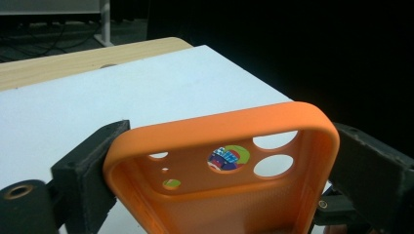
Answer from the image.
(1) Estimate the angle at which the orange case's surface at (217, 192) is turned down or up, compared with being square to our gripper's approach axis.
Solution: 17 degrees down
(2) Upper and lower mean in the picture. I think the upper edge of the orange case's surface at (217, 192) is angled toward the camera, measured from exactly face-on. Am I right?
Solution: yes
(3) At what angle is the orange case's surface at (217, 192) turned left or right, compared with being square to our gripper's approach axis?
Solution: 2 degrees right
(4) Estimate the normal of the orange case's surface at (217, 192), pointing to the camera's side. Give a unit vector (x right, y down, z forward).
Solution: x=0.03, y=0.57, z=-0.82
